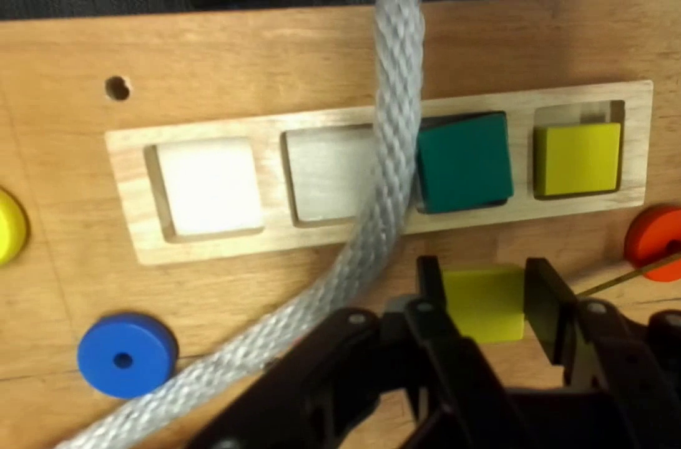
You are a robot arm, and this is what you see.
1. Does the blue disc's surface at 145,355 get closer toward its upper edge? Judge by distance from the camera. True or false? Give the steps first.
Normal (right, down, forward): (0.01, 0.21, -0.98)
Result: true
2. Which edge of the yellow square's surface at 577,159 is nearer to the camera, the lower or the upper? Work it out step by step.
Normal (right, down, forward): (0.00, 0.29, -0.96)
Result: the upper edge
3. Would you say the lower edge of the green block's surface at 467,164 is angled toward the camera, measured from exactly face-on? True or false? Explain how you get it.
Normal (right, down, forward): (0.00, 0.28, -0.96)
Result: false
